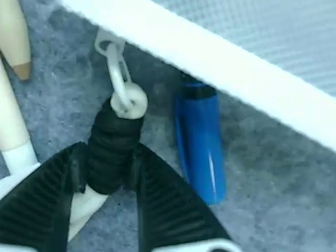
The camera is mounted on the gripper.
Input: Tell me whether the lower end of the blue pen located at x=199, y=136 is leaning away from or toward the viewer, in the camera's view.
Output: away
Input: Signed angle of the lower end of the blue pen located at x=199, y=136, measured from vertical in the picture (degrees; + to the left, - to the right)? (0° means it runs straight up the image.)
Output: -9
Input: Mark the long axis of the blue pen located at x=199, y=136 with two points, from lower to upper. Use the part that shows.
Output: x=210, y=204 and x=189, y=73
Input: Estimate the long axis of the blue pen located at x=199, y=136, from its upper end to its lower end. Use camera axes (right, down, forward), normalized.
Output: (0.16, 0.93, 0.33)
